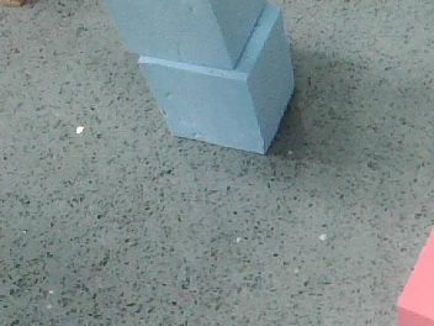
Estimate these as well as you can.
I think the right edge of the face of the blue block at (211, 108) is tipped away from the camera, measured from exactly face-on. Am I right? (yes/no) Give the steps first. Normal (right, down, forward): [-0.38, 0.76, -0.53]
Result: No
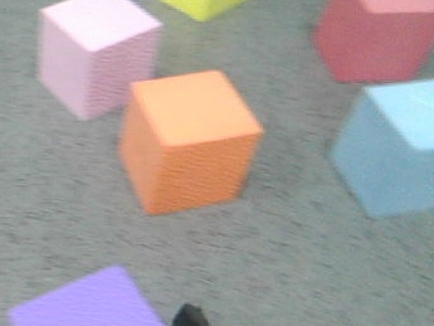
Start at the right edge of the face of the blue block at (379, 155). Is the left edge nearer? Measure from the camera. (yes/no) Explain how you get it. Normal (right, down, forward): [-0.90, 0.08, -0.42]
Result: No
